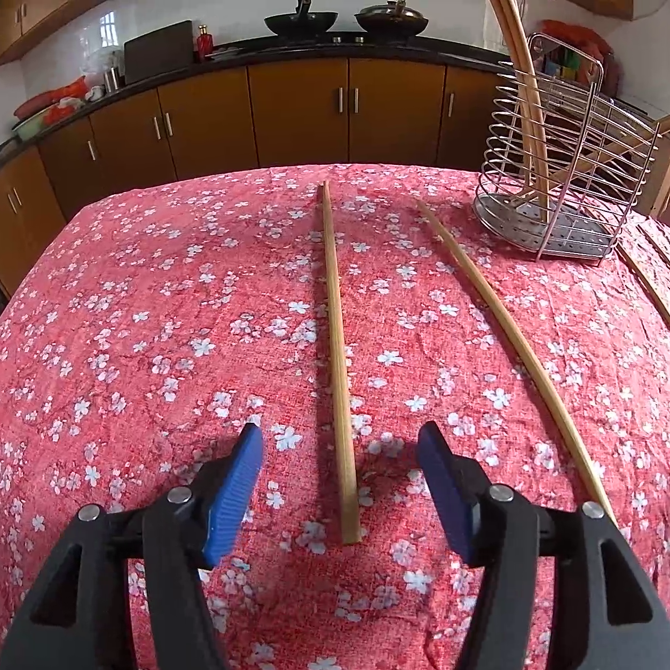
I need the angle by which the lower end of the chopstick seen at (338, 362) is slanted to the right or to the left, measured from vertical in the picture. right by 4°
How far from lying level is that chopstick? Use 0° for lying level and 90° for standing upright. 0°
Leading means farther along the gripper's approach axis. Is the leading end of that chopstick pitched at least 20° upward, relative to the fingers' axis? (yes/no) yes
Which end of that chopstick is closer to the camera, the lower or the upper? lower
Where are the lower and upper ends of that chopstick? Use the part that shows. (352, 543) and (325, 180)
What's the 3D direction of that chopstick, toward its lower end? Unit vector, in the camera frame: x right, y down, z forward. (0.05, 0.77, -0.64)
